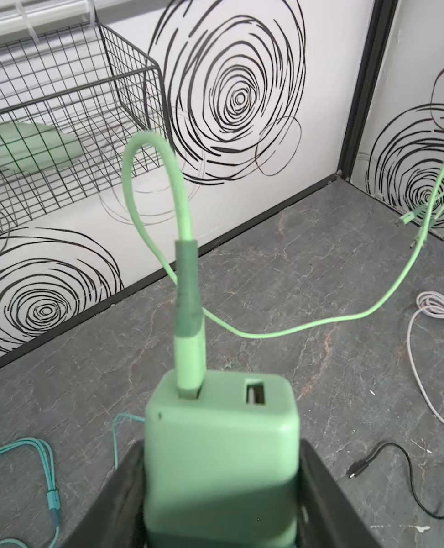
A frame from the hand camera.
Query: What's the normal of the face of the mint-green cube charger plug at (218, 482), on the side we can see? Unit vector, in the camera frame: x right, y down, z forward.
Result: x=-0.09, y=0.11, z=-0.99
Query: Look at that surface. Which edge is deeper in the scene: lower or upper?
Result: lower
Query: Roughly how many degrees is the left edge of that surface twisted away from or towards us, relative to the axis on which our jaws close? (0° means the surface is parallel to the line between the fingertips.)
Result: 6 degrees away
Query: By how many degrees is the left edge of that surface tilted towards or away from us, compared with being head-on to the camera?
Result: 7 degrees away
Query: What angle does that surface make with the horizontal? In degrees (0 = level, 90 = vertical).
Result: 46 degrees
